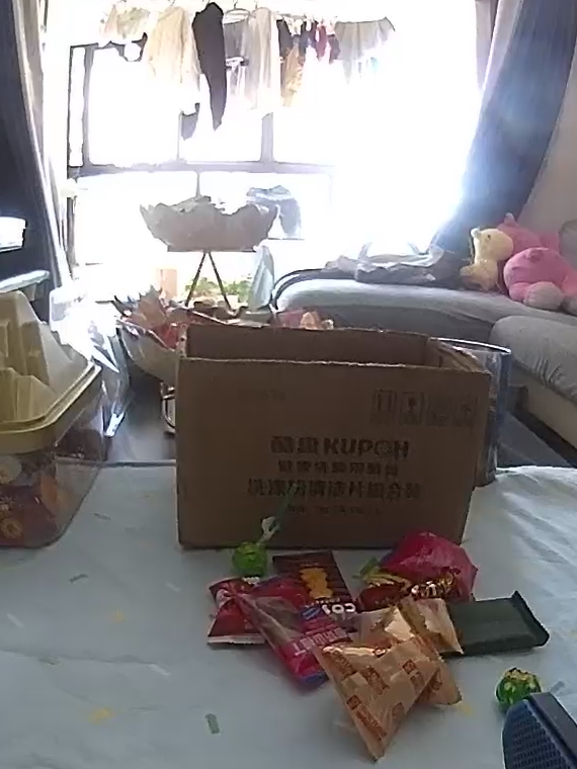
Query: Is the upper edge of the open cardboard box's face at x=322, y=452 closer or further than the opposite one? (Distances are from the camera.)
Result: Closer
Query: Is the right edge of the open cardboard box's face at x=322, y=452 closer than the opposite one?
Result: No
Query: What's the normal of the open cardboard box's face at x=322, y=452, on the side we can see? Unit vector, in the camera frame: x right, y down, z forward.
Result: x=0.10, y=0.28, z=-0.96
